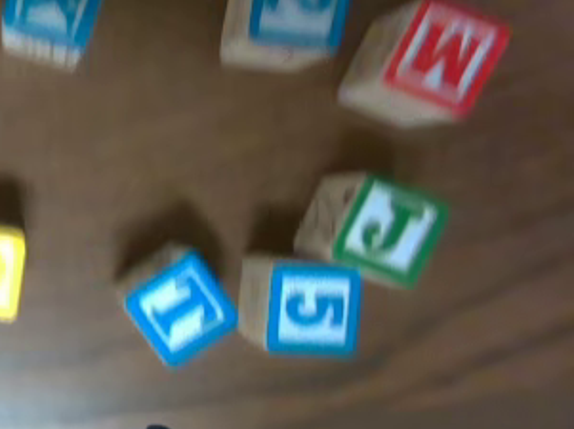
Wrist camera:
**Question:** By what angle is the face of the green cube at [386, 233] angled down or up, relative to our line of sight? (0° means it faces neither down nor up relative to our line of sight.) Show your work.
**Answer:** Normal (right, down, forward): (0.35, 0.04, -0.94)
Result: 5° down

